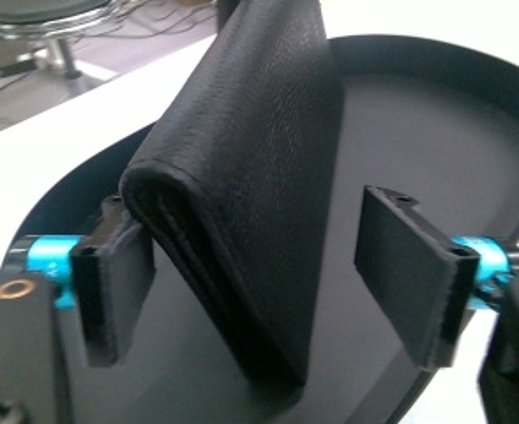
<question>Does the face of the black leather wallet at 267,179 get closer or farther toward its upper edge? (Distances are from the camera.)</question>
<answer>Farther.</answer>
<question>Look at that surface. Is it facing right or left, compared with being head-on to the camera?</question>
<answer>Right.</answer>
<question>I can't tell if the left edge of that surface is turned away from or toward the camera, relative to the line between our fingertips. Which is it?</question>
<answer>Toward.</answer>
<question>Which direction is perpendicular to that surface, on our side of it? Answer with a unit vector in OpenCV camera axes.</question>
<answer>[0.92, -0.08, -0.39]</answer>
